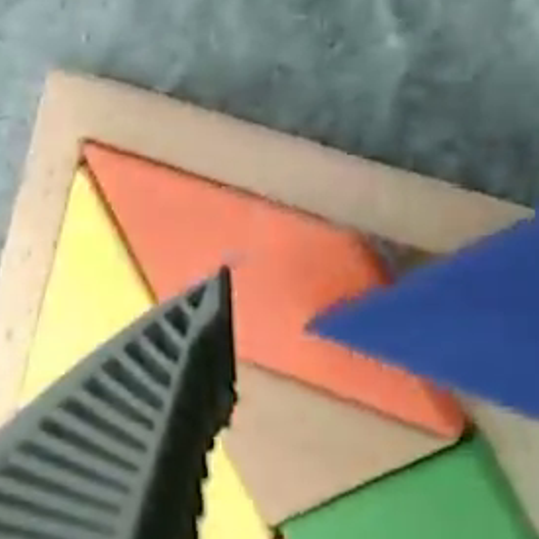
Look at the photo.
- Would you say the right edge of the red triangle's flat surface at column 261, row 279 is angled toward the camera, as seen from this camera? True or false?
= true
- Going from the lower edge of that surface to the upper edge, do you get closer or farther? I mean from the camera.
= closer
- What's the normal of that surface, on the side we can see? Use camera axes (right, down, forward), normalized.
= x=-0.30, y=0.21, z=-0.93
